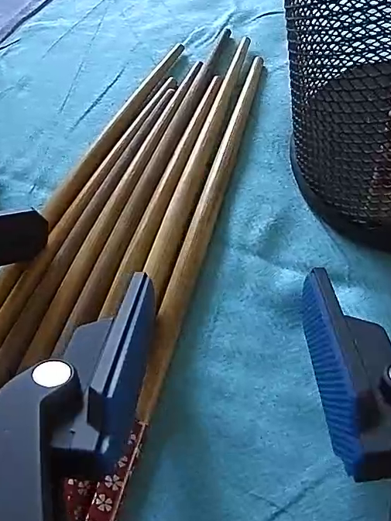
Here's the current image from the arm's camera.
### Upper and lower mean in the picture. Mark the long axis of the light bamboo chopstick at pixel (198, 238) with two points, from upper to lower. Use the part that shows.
(259, 56) and (137, 419)

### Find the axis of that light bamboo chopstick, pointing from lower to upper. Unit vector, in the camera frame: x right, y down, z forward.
(0.29, -0.87, 0.41)

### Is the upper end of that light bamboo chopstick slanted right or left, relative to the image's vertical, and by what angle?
Right by 19°.

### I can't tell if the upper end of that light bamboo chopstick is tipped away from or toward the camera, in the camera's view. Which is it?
Away from the camera.

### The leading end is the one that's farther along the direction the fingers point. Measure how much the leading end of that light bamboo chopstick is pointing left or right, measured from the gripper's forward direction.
Right by 19°.

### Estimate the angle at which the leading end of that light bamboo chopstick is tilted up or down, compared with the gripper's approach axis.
Up by 38°.

